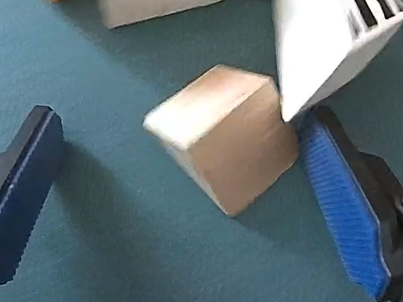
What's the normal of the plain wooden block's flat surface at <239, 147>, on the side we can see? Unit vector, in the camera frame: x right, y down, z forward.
x=0.50, y=0.36, z=-0.79
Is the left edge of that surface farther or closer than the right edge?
Closer
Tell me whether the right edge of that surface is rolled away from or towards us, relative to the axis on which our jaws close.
Away
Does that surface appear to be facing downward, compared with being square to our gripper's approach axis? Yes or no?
No
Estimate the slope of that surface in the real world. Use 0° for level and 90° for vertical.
48 degrees
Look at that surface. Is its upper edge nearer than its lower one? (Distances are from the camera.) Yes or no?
Yes
